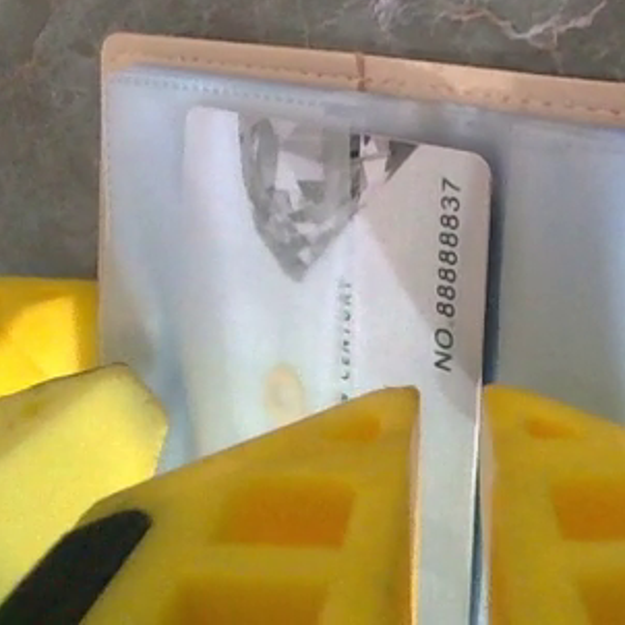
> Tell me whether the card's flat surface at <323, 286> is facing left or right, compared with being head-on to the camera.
left
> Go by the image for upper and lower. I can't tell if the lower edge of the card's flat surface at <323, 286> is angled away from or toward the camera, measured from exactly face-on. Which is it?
away
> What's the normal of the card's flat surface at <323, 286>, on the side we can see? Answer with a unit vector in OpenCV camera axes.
[-0.69, 0.27, -0.68]
